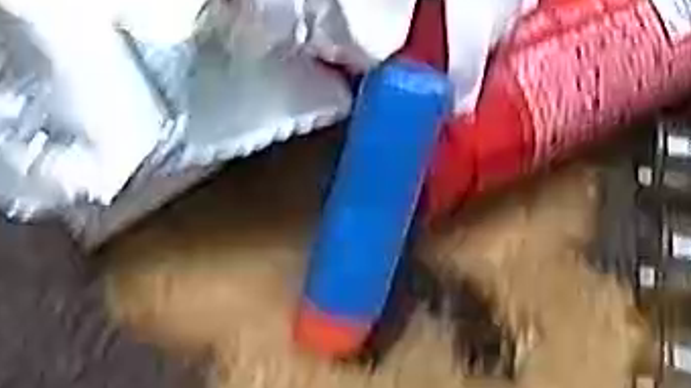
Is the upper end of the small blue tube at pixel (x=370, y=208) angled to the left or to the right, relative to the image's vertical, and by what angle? to the right by 16°
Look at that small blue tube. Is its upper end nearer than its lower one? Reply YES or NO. YES
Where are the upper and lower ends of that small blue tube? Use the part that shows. (x=412, y=60) and (x=326, y=356)
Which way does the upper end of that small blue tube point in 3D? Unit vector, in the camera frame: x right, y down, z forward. x=0.26, y=-0.92, z=-0.30
